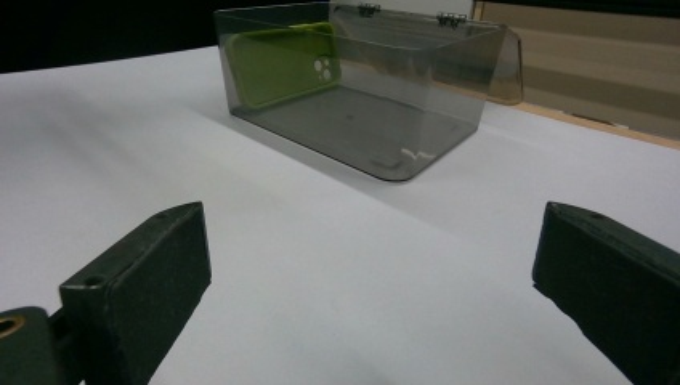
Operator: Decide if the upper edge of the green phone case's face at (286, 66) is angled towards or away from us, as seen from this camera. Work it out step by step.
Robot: Normal (right, down, forward): x=-0.65, y=0.42, z=-0.64
Result: towards
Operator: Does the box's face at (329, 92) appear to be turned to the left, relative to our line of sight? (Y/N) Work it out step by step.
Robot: Normal (right, down, forward): x=-0.63, y=0.42, z=-0.65
Result: Y
